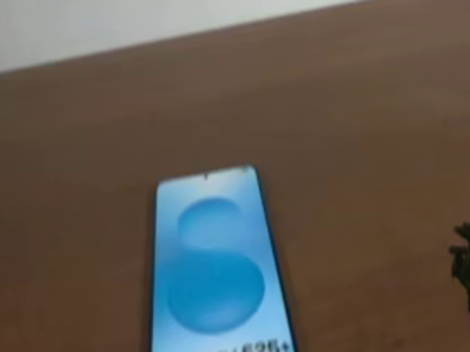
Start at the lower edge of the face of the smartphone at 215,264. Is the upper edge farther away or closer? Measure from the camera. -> farther away
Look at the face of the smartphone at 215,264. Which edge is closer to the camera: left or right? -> the right edge
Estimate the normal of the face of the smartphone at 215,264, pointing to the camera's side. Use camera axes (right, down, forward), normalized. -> x=-0.13, y=-0.75, z=-0.64
